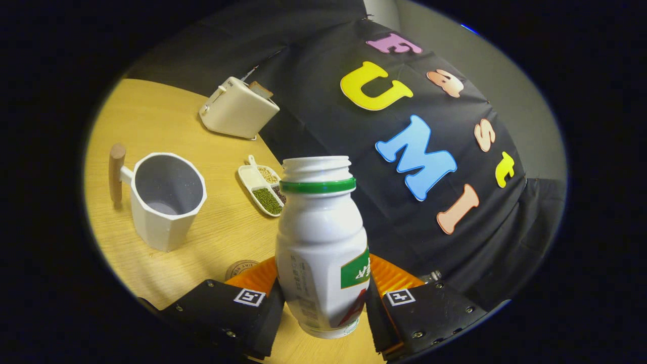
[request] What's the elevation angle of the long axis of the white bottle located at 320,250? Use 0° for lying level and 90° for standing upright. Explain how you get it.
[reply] Ends: upper 312,156; lower 331,339
Axis, lower to upper (right, down, forward): x=-0.06, y=-1.00, z=0.05
Up: x=0.73, y=-0.65, z=-0.19
Result: 36°.
